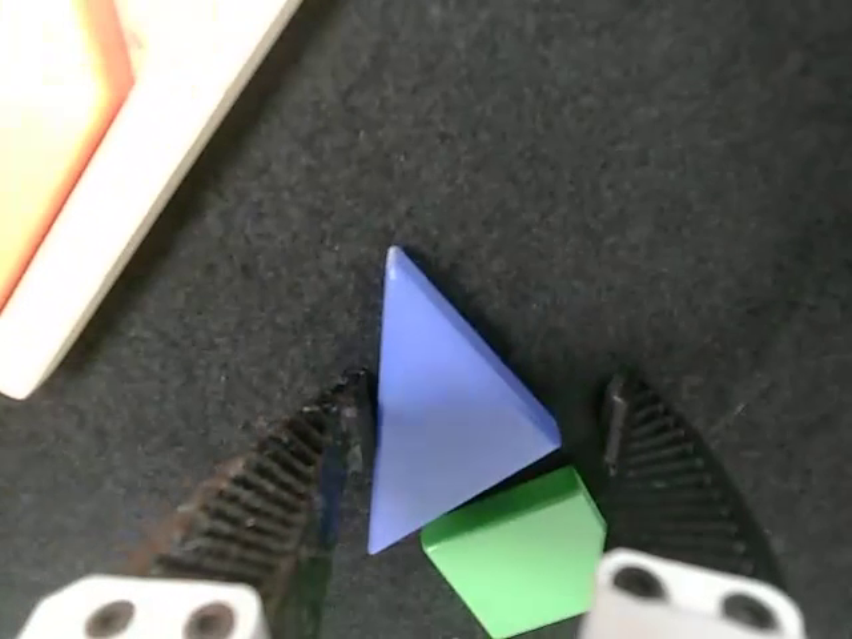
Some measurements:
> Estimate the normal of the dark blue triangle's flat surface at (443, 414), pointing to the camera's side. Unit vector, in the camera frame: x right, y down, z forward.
[-0.14, 0.46, -0.87]
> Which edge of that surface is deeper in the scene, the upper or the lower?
lower
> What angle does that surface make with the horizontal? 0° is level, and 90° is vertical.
7 degrees
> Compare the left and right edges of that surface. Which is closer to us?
right
